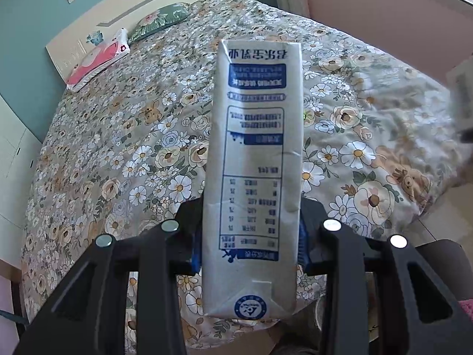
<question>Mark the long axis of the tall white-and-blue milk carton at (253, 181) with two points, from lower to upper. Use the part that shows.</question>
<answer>(248, 319) and (257, 40)</answer>
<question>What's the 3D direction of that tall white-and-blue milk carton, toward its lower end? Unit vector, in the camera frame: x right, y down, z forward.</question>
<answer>(-0.04, 1.00, -0.05)</answer>
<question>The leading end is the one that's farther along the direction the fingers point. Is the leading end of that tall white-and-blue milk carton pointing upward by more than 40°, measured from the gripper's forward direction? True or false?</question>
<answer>true</answer>
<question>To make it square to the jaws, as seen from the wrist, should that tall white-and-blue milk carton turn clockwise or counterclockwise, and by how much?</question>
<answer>turn it 2° CCW</answer>
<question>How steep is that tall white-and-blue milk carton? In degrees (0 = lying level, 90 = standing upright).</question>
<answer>25°</answer>
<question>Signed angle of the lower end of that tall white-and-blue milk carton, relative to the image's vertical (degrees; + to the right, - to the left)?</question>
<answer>-2</answer>
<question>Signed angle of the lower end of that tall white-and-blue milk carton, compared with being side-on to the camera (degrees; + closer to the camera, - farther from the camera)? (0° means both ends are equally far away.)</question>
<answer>3</answer>
